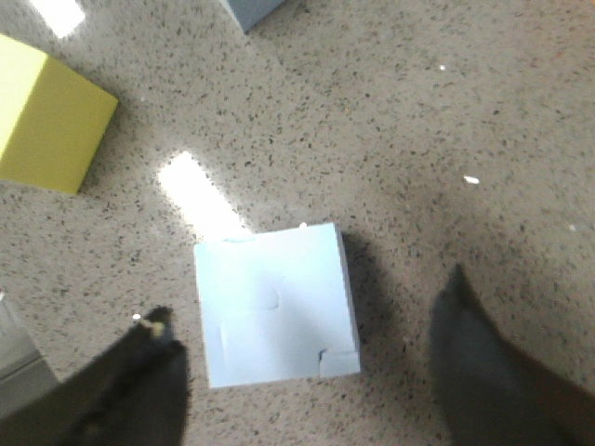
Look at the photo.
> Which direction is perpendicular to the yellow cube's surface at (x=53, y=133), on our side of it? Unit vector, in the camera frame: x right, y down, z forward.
x=0.90, y=0.40, z=-0.14
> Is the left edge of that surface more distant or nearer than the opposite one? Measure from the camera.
Nearer
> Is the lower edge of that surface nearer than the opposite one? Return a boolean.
False
